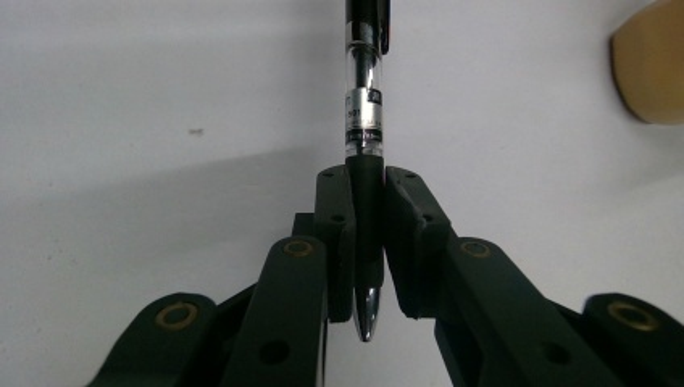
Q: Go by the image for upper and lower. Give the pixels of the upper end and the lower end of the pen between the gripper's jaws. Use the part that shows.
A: x=363, y=0 and x=369, y=341
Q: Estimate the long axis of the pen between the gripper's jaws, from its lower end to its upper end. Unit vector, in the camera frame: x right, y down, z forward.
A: x=-0.02, y=-1.00, z=0.01
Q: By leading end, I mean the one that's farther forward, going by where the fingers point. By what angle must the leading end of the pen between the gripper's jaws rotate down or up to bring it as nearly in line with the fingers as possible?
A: Turn it down by 72°
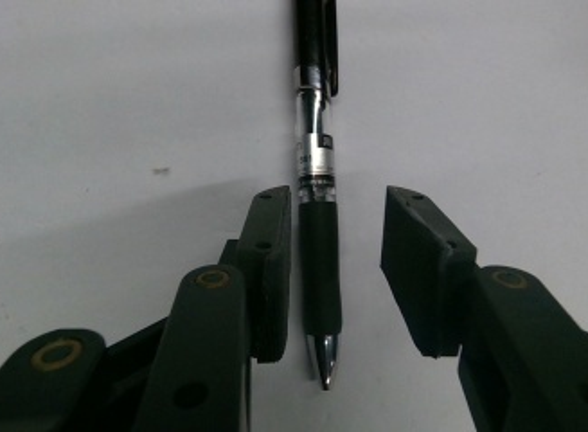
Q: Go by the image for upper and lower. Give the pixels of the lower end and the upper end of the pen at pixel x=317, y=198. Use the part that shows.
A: x=323, y=389 and x=310, y=0
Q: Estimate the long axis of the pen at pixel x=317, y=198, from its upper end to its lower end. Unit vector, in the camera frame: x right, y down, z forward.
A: x=0.02, y=0.99, z=-0.14
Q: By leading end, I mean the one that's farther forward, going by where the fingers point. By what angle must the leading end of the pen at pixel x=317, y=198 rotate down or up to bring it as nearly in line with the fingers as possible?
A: Turn it down by 64°
